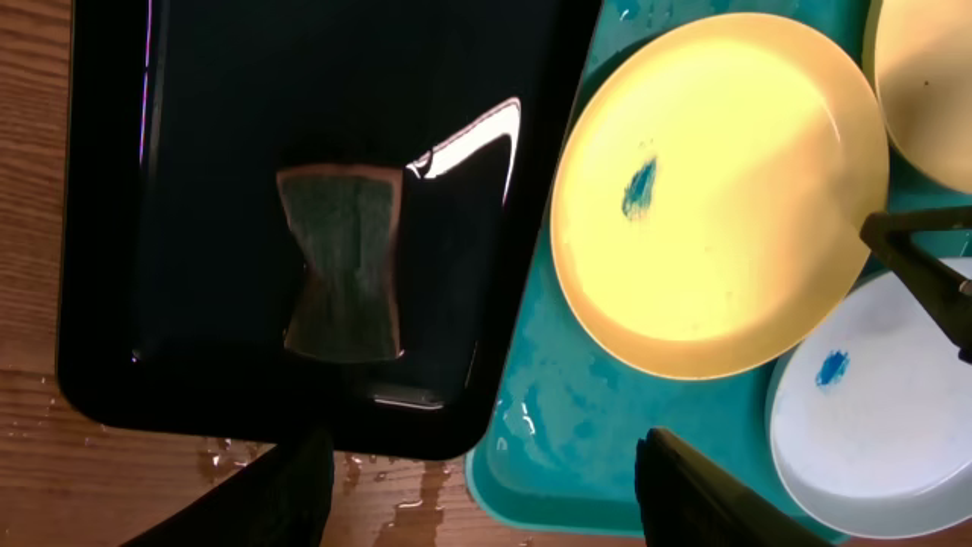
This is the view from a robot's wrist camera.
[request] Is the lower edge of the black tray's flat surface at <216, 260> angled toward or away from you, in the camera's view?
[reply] away
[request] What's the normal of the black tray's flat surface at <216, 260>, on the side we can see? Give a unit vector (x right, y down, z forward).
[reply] (0.15, 0.26, -0.95)
